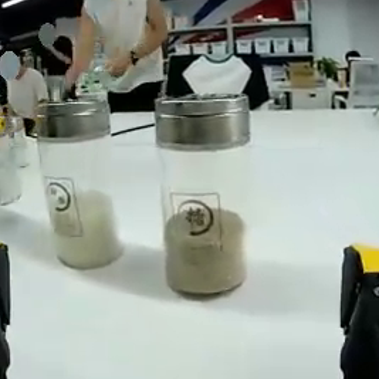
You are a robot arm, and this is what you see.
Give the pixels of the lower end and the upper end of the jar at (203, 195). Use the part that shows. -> (205, 294) and (199, 95)
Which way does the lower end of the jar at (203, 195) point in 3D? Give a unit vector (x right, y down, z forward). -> (0.04, 0.93, 0.37)
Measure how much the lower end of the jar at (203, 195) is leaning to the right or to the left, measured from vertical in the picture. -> 2° to the right.
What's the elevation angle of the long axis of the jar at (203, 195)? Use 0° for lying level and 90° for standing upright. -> 89°.
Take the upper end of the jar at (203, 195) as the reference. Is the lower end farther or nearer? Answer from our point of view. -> Farther.
